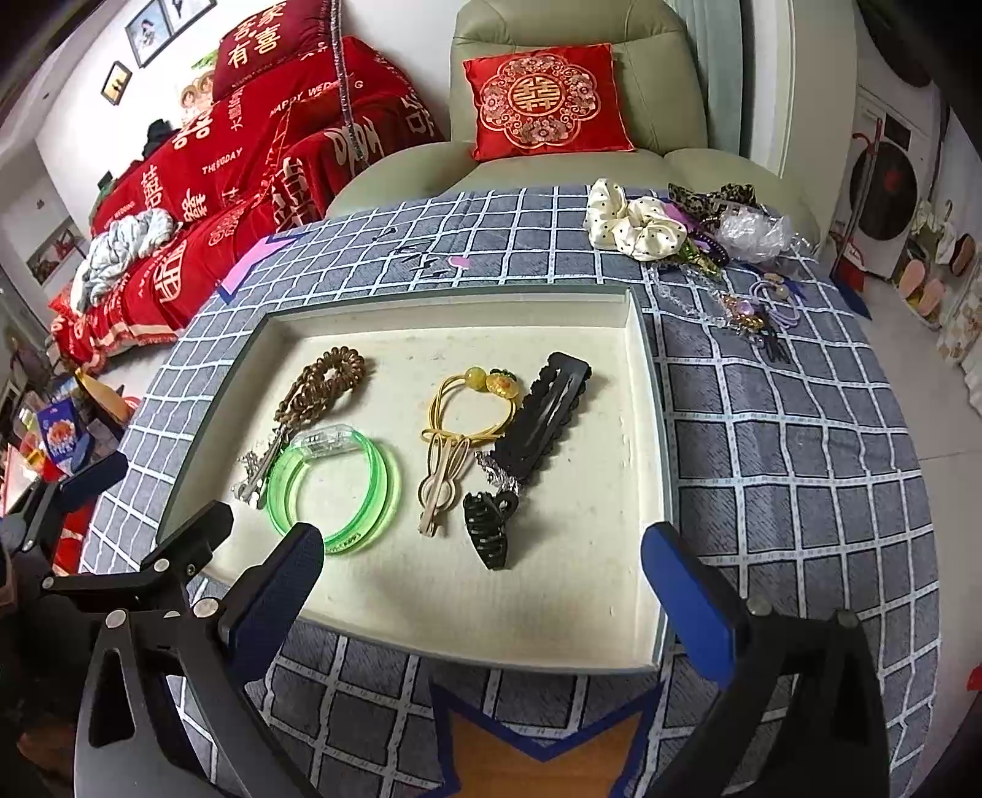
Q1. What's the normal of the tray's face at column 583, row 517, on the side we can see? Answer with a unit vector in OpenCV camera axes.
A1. (-0.14, -0.58, -0.80)

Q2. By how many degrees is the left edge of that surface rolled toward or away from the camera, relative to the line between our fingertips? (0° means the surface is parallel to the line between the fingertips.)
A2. Away by 9°

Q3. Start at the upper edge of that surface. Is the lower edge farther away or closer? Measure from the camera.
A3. Closer

